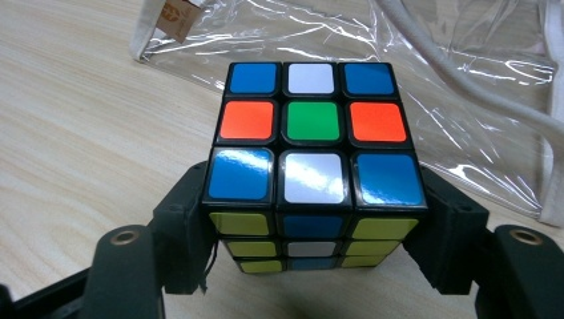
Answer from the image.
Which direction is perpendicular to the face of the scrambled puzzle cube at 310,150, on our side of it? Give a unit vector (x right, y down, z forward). (-0.03, -0.52, -0.85)
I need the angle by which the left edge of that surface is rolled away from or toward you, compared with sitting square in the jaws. 3 degrees away
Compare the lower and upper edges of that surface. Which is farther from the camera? upper
